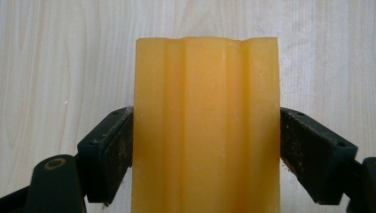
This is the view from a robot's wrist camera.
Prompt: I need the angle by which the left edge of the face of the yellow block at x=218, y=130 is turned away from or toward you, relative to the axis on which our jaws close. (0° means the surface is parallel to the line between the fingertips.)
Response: toward me by 2 degrees

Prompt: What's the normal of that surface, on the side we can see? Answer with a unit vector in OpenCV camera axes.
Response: [0.04, -0.04, -1.00]

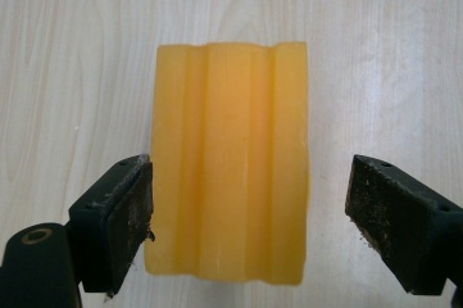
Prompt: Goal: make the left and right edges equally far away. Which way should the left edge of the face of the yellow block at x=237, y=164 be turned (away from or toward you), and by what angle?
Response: turn it toward me by 3 degrees

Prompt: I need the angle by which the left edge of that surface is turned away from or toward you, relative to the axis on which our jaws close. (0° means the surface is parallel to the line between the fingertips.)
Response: away from me by 6 degrees

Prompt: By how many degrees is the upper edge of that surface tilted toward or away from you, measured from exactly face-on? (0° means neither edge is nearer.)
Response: away from me by 2 degrees

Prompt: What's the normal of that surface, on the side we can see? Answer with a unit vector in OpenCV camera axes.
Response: [-0.08, -0.08, -0.99]

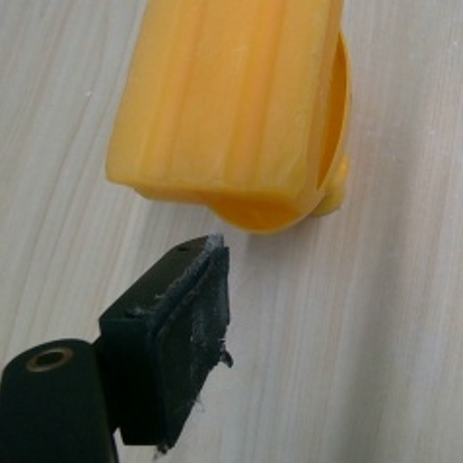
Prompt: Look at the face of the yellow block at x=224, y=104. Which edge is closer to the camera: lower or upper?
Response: the lower edge

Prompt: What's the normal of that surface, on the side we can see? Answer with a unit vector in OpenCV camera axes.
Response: [-0.37, -0.20, -0.91]

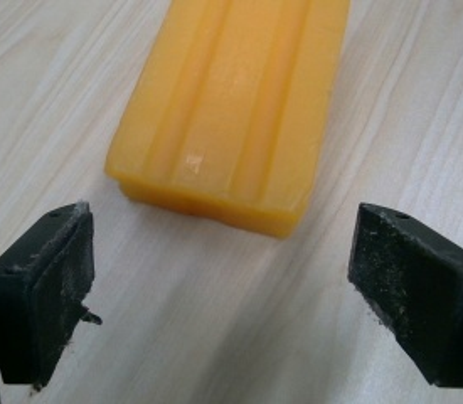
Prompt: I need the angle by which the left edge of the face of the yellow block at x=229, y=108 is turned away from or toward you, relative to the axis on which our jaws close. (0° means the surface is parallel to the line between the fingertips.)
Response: away from me by 5 degrees

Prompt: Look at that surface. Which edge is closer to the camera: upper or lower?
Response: the lower edge

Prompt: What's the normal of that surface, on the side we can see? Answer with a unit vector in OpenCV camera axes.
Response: [0.01, -0.32, -0.95]

